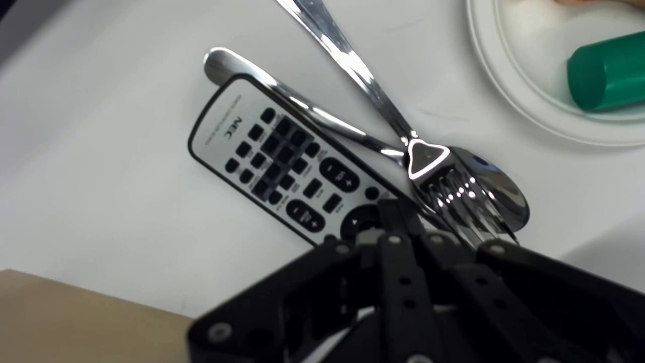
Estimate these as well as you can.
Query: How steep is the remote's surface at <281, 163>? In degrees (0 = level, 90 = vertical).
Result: 8°
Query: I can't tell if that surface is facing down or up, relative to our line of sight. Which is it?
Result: down
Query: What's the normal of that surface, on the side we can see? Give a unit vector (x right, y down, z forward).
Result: x=0.08, y=0.32, z=-0.94
